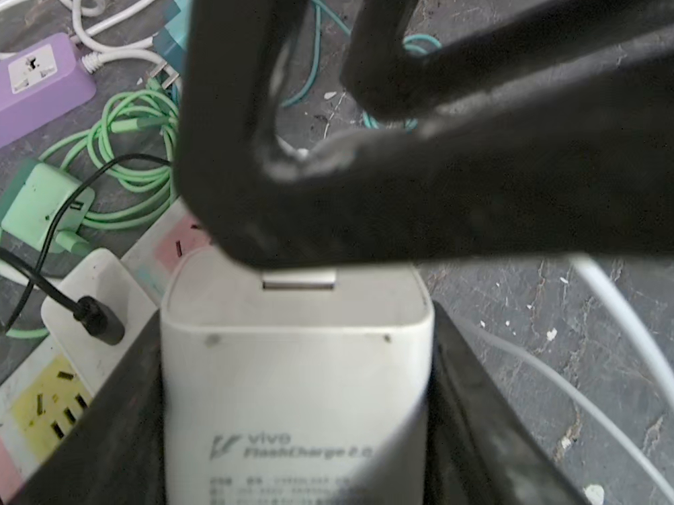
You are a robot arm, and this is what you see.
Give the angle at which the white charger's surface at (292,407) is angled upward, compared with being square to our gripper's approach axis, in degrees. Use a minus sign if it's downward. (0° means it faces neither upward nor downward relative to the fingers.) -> 21
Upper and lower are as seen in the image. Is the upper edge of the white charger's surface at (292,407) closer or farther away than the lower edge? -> Closer
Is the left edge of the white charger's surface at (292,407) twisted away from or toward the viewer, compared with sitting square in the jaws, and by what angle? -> 0 degrees
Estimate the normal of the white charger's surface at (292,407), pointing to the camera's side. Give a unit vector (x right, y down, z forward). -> x=0.09, y=0.42, z=-0.90
